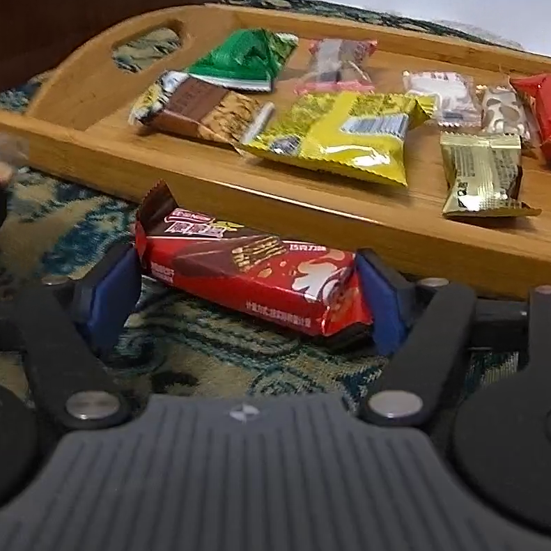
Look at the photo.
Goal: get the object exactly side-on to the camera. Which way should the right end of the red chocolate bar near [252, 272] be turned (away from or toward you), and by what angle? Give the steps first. Ends: right [375, 311]; left [131, 227]
Axis, left to right (right, down, forward): (0.90, 0.30, -0.31)
Result: turn it 22 degrees away from me
